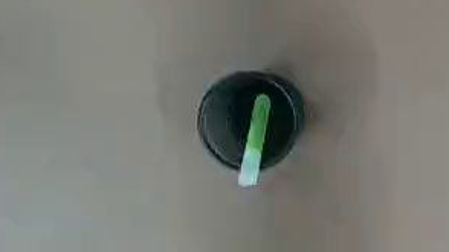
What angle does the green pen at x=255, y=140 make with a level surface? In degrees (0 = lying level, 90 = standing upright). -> 51°
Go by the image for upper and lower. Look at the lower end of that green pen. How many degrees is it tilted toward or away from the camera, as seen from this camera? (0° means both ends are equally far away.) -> 44° toward the camera
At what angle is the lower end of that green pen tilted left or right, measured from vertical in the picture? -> 11° left
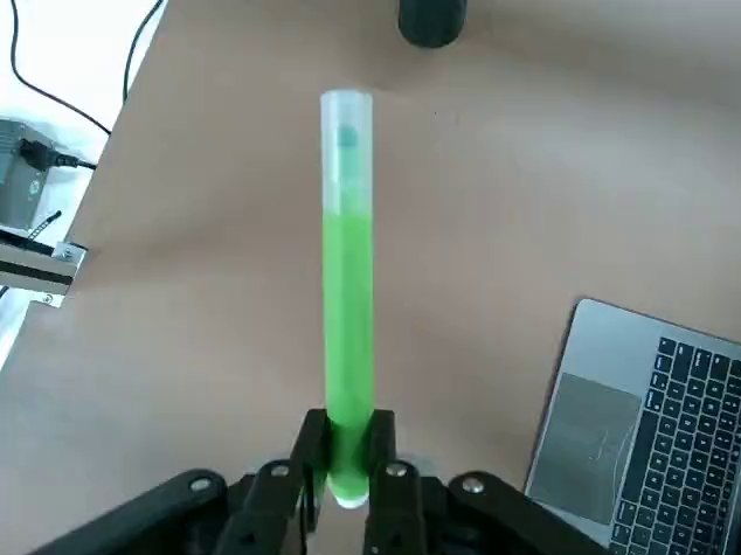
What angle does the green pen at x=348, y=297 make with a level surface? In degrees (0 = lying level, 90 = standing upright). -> 18°
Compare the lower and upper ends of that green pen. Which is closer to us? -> the upper end
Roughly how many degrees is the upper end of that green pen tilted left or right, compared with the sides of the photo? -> 1° left
